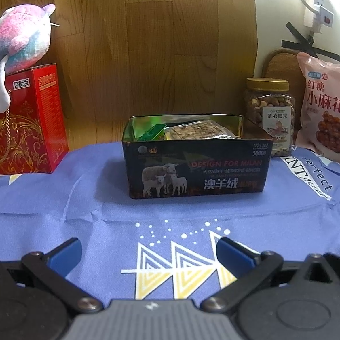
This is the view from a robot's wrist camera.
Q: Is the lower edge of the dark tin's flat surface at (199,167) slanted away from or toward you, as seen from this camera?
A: away
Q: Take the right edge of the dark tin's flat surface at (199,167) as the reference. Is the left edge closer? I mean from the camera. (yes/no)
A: yes
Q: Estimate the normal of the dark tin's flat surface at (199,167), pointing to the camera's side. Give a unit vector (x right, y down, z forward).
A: x=0.09, y=0.49, z=-0.87
